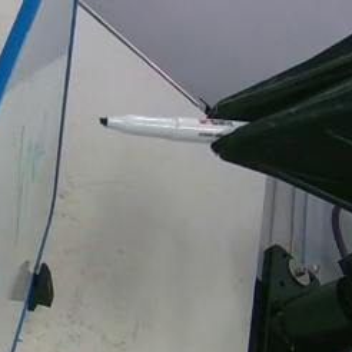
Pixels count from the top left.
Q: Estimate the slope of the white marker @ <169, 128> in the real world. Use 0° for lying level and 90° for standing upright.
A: 23°
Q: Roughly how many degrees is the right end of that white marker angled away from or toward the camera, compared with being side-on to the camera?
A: Away by 24°
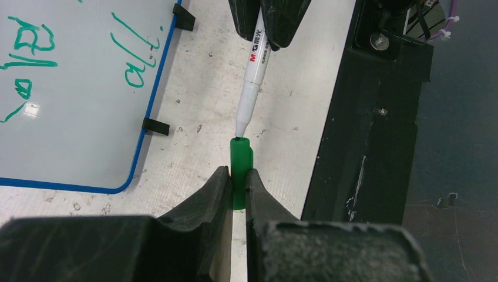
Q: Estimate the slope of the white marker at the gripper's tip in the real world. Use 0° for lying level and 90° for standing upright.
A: 30°
